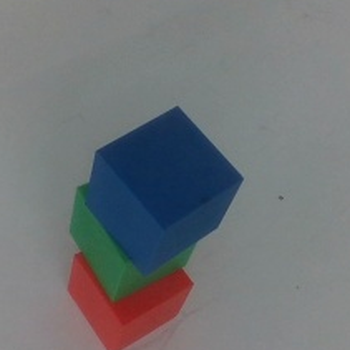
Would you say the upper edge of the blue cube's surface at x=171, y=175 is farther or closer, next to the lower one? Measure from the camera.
farther
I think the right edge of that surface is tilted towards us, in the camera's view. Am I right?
nope
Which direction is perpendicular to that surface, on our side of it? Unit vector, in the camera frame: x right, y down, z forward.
[0.17, -0.51, -0.84]
